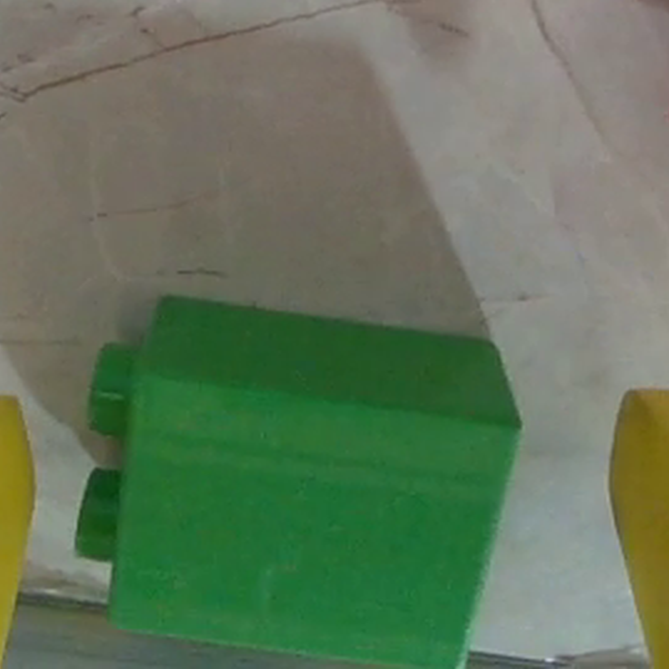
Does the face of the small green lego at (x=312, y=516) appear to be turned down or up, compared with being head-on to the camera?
down

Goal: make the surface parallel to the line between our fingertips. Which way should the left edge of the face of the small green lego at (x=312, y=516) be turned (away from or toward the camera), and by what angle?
0°

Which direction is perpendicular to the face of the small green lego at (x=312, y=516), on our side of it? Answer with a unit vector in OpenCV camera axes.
x=0.01, y=0.47, z=-0.88

